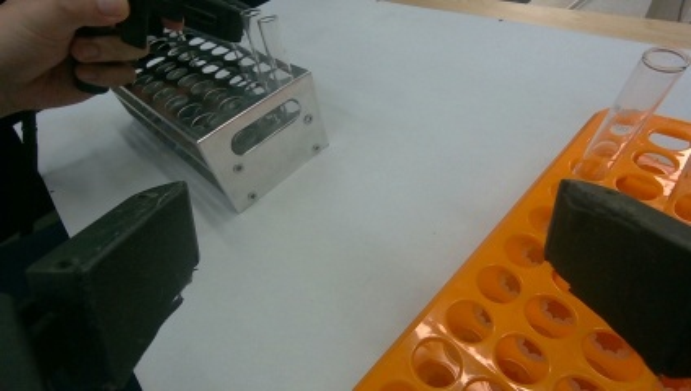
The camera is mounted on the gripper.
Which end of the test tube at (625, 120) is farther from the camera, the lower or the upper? the lower end
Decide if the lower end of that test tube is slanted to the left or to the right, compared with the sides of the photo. to the left
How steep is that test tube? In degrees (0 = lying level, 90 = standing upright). 75 deg
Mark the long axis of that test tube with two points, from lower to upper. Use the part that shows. (584, 179) and (674, 49)
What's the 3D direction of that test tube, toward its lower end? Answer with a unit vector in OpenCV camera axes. x=0.24, y=0.46, z=0.85
